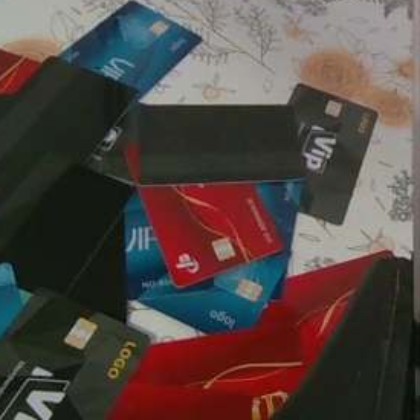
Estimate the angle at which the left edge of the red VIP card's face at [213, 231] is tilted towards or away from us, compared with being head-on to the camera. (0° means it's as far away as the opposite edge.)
4 degrees towards us
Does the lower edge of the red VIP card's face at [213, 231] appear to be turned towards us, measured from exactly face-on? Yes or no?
yes
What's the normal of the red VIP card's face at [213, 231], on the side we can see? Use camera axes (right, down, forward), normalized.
(0.06, -0.54, -0.84)
